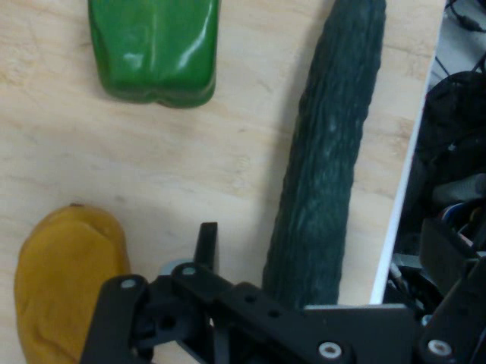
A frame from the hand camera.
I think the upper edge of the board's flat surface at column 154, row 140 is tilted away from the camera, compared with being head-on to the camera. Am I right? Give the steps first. Normal (right, down, forward): (0.09, -0.12, -0.99)
Result: yes
